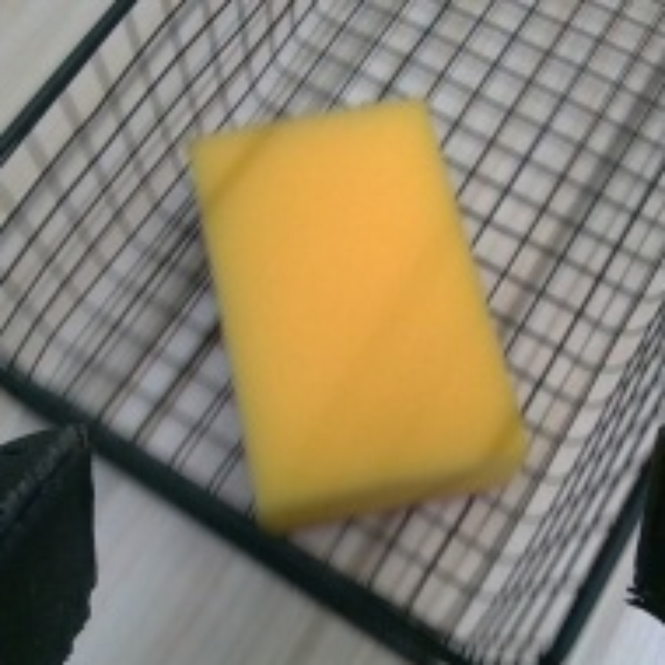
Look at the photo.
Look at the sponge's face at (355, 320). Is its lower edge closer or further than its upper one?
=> Closer.
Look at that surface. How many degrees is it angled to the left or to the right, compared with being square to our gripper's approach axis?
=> To the left by 1 degree.
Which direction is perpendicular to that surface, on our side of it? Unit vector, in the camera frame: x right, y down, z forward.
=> (0.02, -0.37, -0.93)
